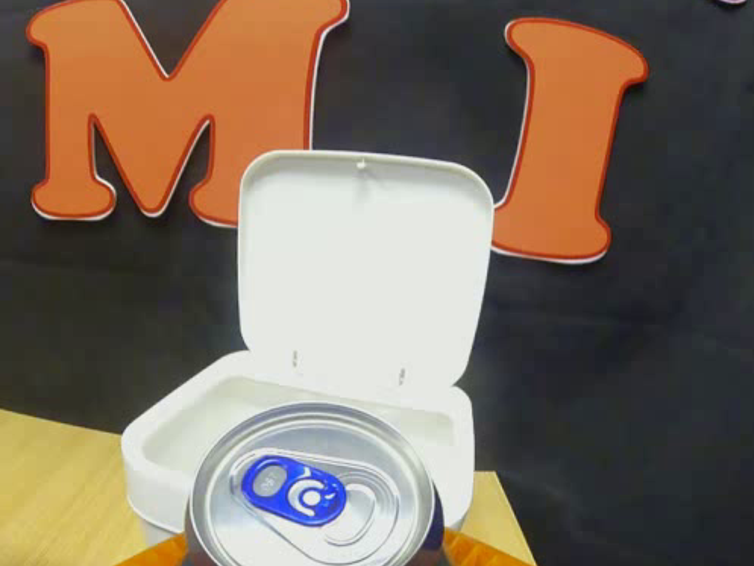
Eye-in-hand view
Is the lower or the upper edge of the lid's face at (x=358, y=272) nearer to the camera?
upper

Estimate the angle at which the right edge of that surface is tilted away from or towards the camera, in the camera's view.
towards by 13 degrees

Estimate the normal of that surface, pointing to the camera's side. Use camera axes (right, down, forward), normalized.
x=-0.19, y=0.24, z=-0.95

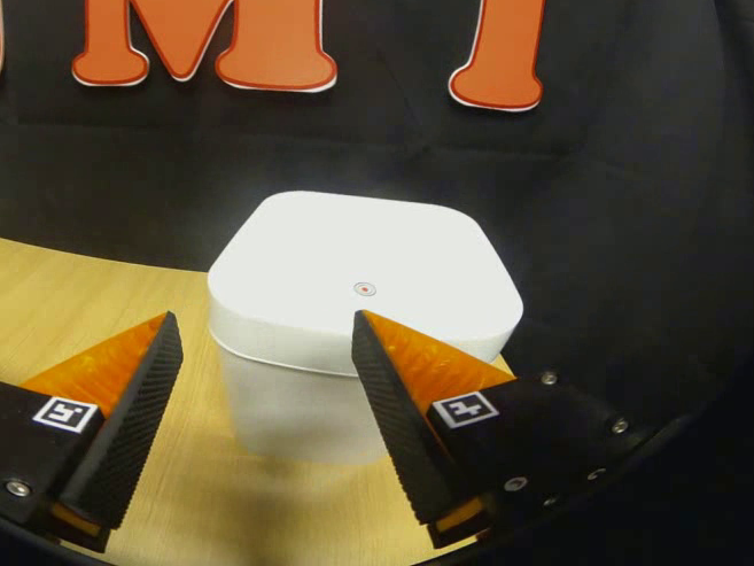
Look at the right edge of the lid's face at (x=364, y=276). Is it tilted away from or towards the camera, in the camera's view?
away

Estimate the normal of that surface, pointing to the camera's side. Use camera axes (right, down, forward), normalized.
x=0.19, y=-0.79, z=-0.59

